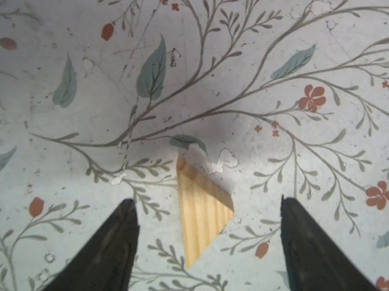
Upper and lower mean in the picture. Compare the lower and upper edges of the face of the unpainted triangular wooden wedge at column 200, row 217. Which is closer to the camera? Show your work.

Normal (right, down, forward): [-0.04, 0.40, -0.92]
Result: Upper.

